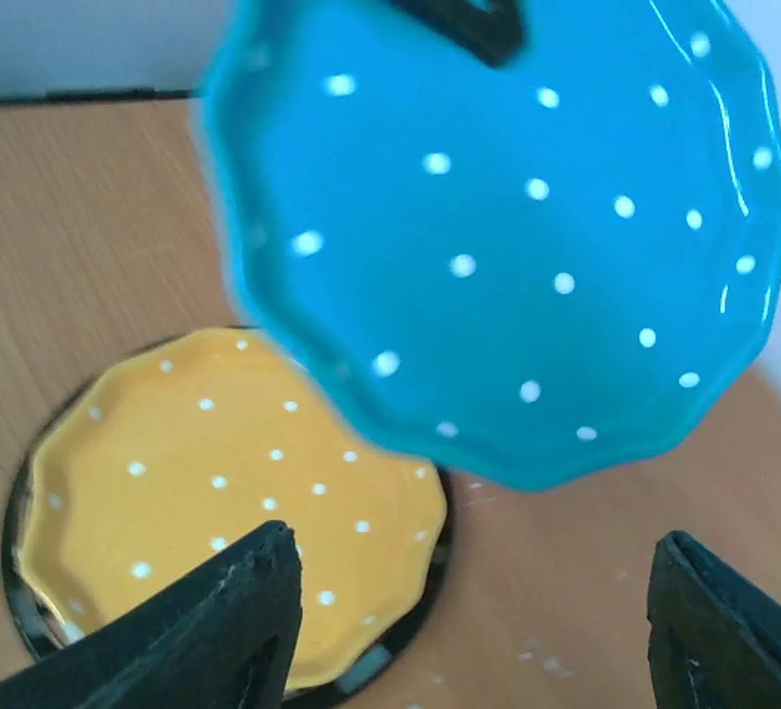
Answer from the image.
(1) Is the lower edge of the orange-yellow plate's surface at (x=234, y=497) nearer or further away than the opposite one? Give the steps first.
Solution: Normal (right, down, forward): x=0.20, y=-0.54, z=-0.81
Result: Nearer
